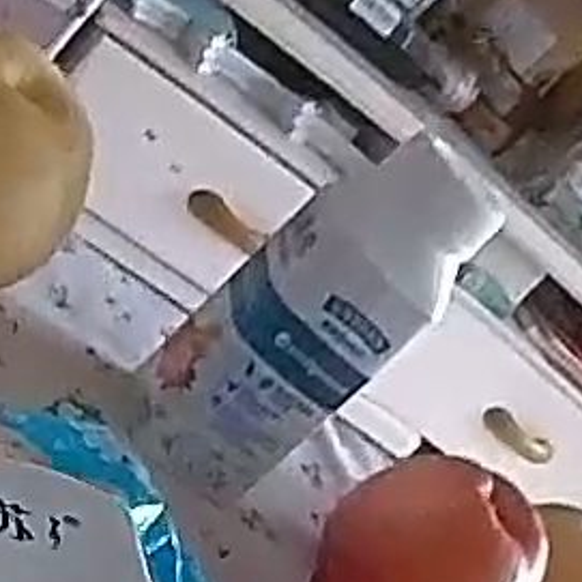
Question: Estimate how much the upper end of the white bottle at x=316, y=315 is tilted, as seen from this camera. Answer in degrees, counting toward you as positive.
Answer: 11

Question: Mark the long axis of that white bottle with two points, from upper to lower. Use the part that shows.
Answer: x=469, y=155 and x=160, y=473

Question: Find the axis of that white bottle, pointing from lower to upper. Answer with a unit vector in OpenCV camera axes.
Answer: (0.69, -0.70, -0.18)

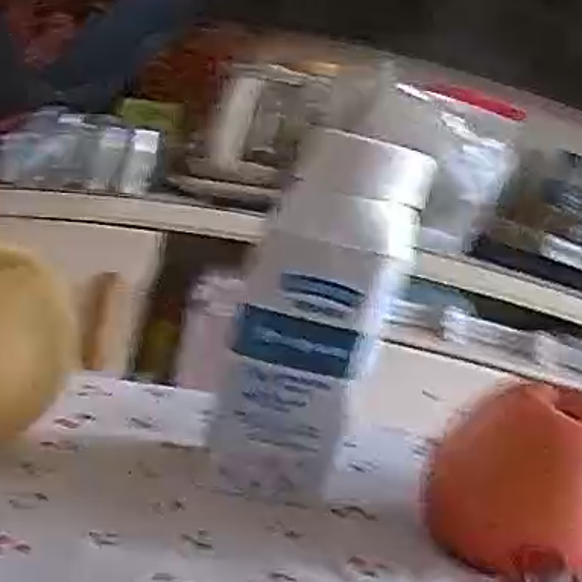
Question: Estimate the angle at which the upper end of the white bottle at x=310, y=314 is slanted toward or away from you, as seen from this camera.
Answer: 7° toward me

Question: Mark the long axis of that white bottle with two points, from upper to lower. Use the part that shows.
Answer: x=374, y=138 and x=256, y=497

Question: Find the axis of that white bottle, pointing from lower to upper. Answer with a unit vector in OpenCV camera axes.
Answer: (0.26, -0.96, -0.09)

